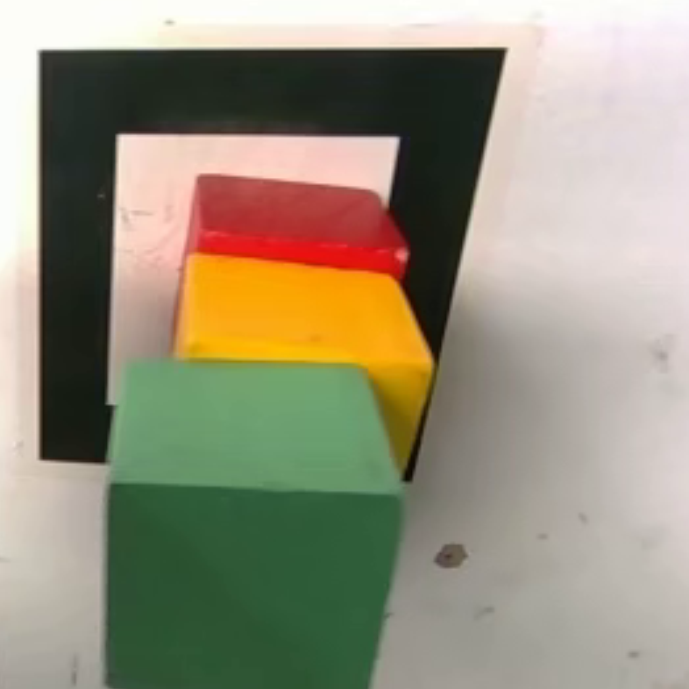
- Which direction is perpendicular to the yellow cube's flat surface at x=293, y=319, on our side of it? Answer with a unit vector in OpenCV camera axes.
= (0.18, -0.88, -0.44)
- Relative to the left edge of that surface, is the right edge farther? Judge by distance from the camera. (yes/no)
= Yes.
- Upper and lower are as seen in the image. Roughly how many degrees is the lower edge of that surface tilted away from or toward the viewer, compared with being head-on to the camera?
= Toward by 64 degrees.
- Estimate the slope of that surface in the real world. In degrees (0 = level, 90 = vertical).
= 87 degrees.
